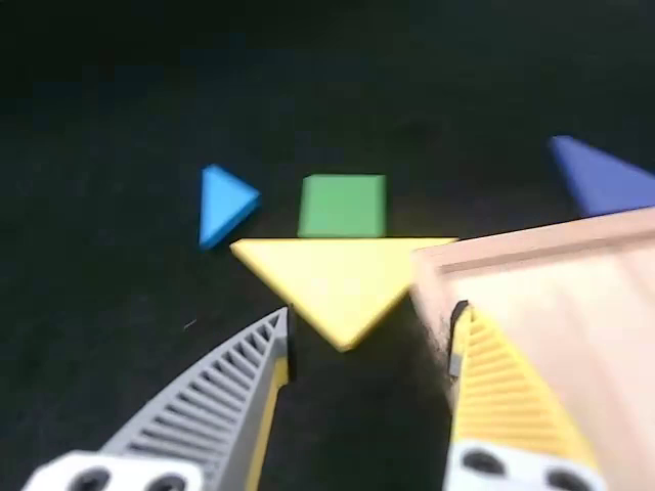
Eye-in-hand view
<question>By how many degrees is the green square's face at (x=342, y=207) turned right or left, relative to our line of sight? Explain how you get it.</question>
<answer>Normal (right, down, forward): [-0.08, -0.48, -0.87]
Result: left by 4°</answer>
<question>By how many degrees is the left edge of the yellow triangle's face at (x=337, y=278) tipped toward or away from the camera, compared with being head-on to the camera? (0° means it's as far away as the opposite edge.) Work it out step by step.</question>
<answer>Normal (right, down, forward): [-0.09, -0.49, -0.87]
Result: away by 5°</answer>
